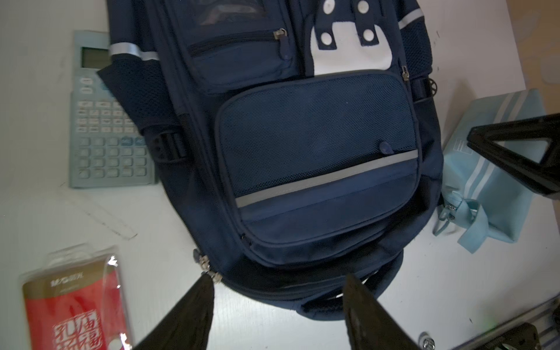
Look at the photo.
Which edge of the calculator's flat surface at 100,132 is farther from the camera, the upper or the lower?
upper
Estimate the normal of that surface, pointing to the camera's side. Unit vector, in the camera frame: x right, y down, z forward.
[0.24, -0.10, -0.97]
